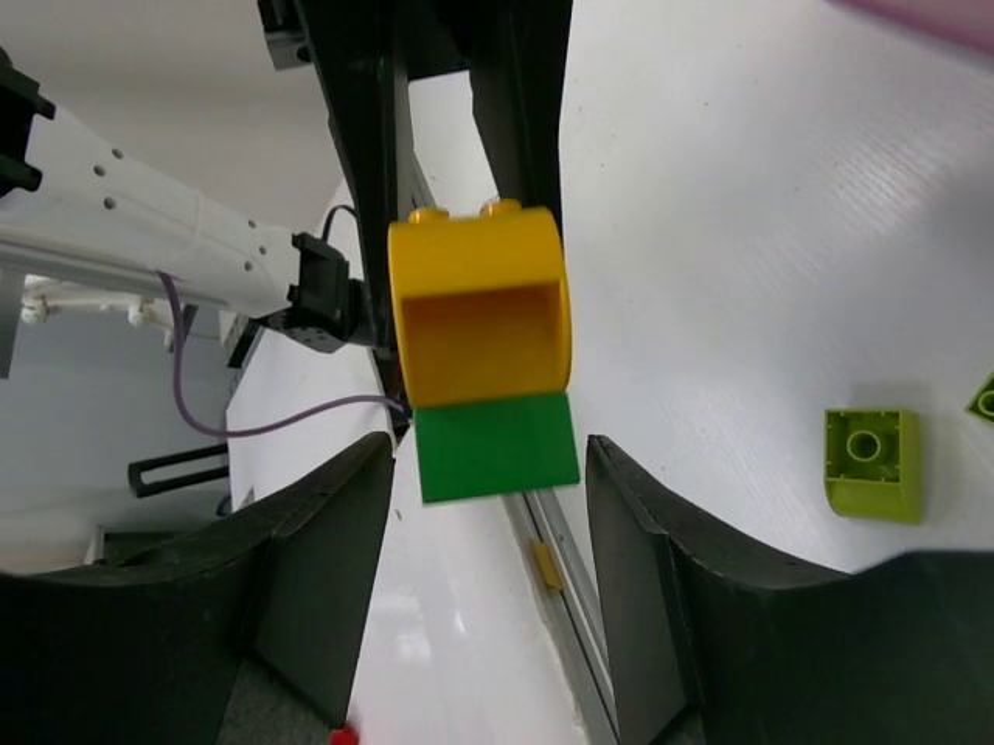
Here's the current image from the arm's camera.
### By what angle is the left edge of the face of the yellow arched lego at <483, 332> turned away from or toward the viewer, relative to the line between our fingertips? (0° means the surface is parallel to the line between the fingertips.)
7° toward

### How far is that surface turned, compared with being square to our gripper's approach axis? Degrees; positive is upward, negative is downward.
33

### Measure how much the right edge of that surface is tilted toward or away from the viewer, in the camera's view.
4° away

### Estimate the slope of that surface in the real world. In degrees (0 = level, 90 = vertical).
63°

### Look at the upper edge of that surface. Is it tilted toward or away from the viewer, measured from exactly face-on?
Toward

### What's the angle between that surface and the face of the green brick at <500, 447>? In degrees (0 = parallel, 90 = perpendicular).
17°

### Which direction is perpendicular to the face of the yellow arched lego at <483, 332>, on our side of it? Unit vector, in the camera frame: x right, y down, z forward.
x=0.09, y=0.30, z=-0.95

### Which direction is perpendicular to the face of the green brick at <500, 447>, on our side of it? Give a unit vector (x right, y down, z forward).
x=0.01, y=0.02, z=-1.00

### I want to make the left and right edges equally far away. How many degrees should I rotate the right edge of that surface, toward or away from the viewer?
Turn it 1° toward the viewer

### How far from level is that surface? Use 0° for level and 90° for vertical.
54°

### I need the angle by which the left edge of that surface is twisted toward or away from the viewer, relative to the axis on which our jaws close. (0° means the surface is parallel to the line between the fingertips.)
2° toward

